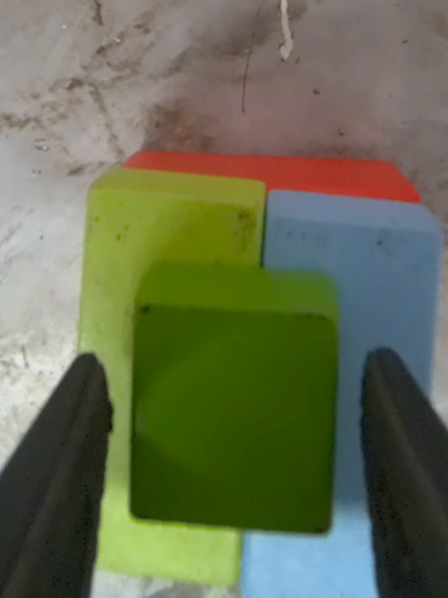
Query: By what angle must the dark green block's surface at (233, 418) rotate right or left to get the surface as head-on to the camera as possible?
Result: Turn it 7° right.
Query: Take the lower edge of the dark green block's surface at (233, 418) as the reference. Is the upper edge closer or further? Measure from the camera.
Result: Closer.
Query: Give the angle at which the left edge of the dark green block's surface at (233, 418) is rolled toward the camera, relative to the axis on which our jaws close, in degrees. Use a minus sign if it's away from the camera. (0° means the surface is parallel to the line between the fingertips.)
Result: -6
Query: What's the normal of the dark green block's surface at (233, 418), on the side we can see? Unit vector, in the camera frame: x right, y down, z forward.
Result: [-0.11, 0.35, -0.93]
